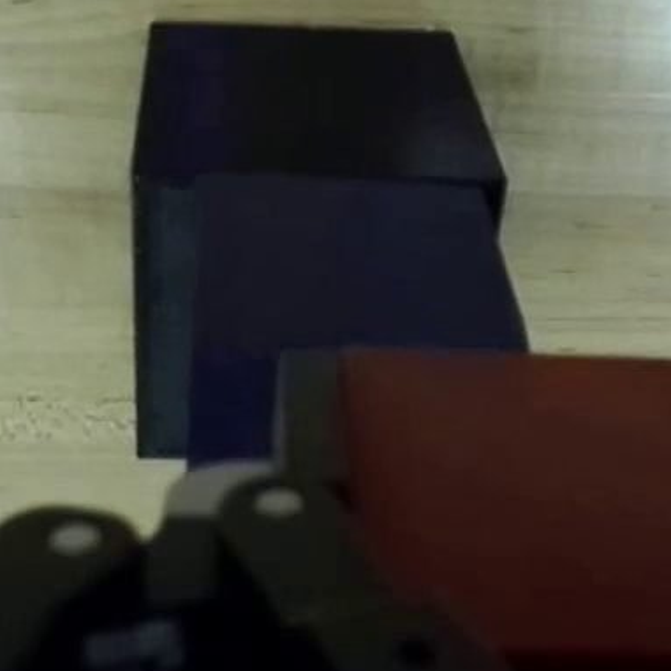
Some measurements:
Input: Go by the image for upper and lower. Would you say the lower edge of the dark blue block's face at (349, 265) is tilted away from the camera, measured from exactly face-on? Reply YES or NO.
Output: NO
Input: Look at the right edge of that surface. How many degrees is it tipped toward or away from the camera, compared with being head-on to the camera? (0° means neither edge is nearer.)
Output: 3° away
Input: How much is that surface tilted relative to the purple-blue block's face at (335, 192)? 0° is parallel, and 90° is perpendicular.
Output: 3°
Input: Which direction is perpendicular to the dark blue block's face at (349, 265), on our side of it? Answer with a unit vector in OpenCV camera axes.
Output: x=0.03, y=-0.78, z=-0.62
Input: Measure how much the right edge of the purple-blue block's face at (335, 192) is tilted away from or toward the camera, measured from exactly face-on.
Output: 5° away
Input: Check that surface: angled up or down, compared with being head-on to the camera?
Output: up
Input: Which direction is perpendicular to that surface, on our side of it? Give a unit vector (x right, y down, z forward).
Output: x=0.04, y=-0.81, z=-0.59
